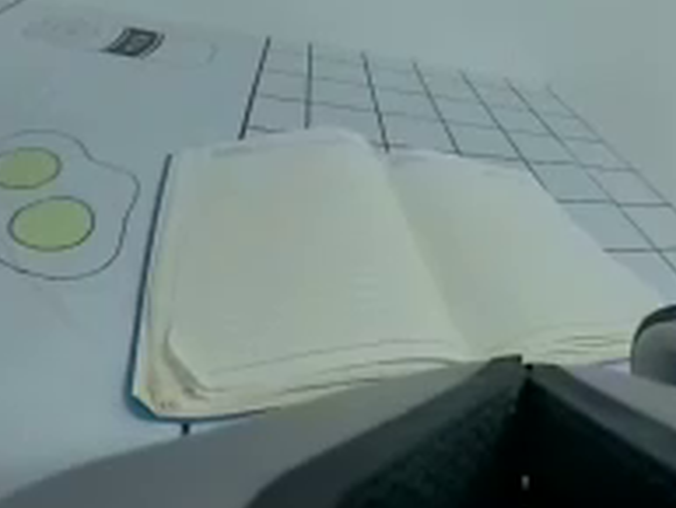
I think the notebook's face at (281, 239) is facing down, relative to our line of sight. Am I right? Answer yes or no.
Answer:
no
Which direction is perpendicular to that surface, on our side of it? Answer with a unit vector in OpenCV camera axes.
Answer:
[0.04, -0.77, -0.63]
